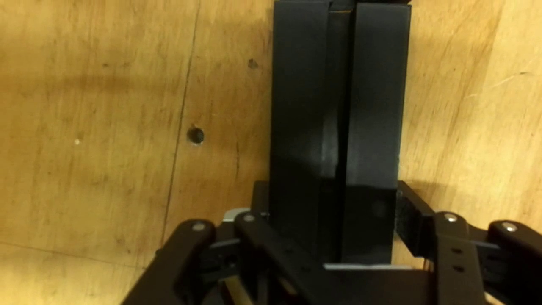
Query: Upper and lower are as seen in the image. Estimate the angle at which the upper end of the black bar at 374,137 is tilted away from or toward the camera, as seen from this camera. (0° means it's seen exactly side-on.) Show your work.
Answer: Ends: upper 382,1; lower 366,265
Axis, lower to upper (right, down, forward): [0.02, -0.99, -0.13]
Result: toward by 5°
